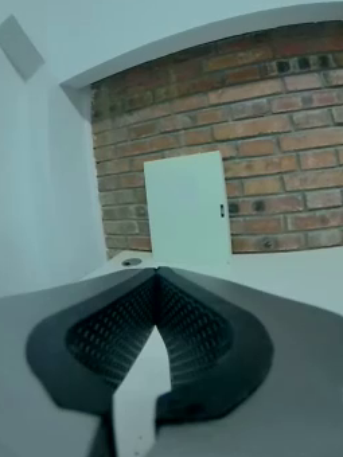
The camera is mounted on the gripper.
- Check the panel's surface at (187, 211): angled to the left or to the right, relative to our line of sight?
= left
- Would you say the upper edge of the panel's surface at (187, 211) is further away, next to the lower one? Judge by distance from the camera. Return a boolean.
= false
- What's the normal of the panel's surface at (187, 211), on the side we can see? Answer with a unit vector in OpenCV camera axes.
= [-0.35, 0.27, -0.90]
